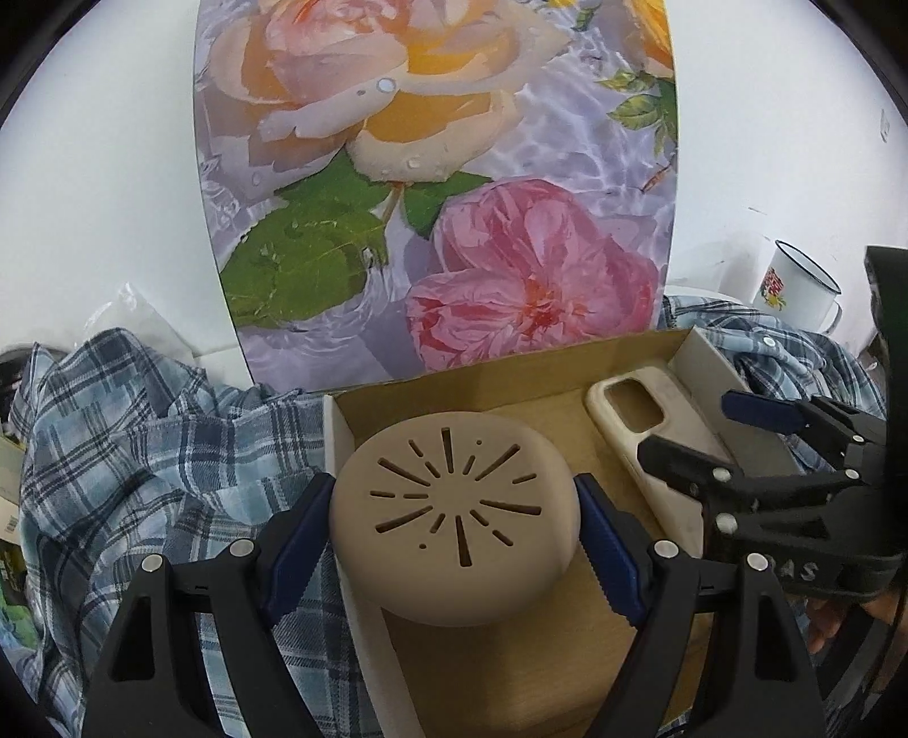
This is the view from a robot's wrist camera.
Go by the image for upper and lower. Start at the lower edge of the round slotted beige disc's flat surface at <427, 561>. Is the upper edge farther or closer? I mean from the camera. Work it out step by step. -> Normal (right, down, forward): x=-0.01, y=-0.83, z=-0.56
Result: farther
